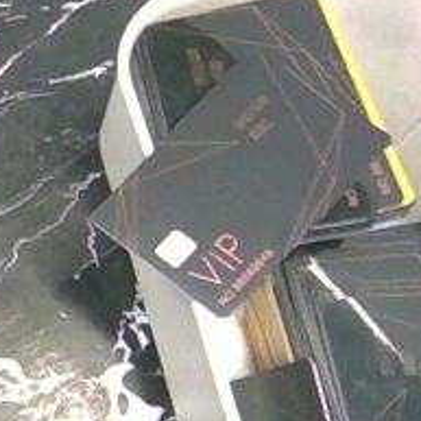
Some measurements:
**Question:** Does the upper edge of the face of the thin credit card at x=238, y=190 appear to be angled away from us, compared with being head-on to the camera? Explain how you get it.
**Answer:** Normal (right, down, forward): [0.30, -0.32, -0.90]
Result: yes

